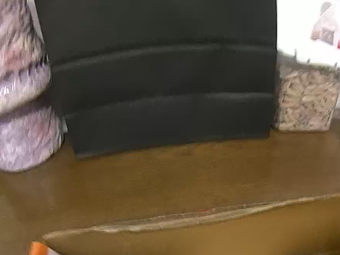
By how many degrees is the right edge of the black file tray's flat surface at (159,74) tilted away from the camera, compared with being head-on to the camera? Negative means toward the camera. 3
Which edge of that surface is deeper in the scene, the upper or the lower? Lower
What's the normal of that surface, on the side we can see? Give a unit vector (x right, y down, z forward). (0.09, 0.39, -0.92)
